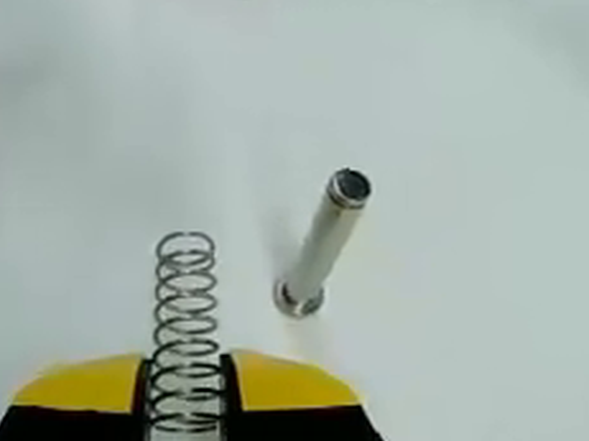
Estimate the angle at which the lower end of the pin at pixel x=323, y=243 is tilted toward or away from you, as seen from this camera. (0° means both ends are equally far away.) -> away by 53 degrees
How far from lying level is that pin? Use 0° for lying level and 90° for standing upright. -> 87 degrees
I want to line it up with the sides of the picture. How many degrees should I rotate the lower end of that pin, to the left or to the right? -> turn it right by 27 degrees
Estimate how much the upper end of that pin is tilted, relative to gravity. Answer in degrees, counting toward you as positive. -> 2
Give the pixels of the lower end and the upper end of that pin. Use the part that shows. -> x=287, y=313 and x=358, y=171
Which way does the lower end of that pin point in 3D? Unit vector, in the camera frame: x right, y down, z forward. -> [-0.23, 0.59, 0.78]
